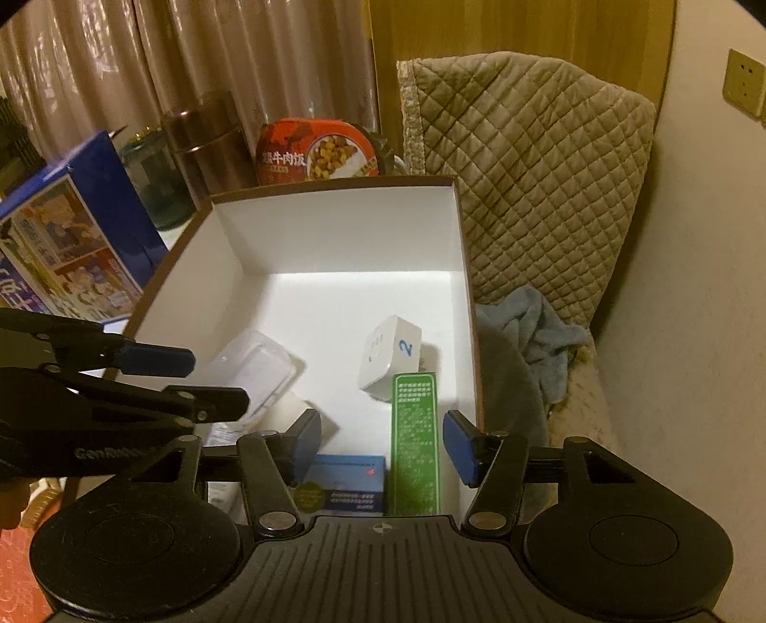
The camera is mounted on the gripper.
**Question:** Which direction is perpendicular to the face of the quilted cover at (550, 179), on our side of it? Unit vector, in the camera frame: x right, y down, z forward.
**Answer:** [-0.06, 0.67, -0.74]

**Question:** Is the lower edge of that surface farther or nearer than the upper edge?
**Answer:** Farther.

